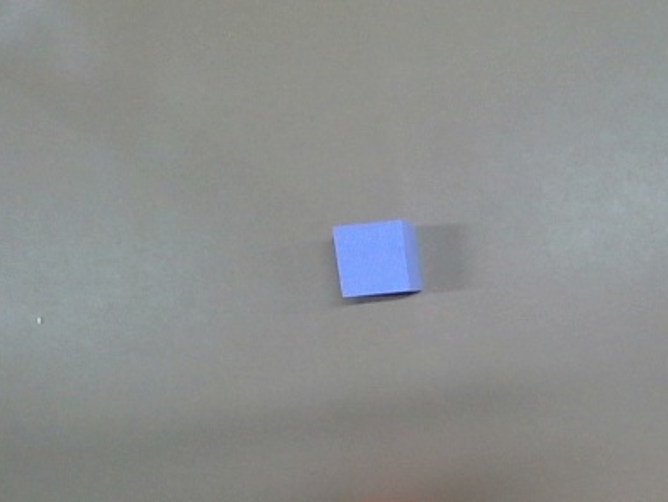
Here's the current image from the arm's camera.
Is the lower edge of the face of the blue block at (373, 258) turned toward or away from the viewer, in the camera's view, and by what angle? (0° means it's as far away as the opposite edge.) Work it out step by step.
Normal (right, down, forward): (-0.35, 0.05, -0.93)
Result: 4 degrees away from the viewer
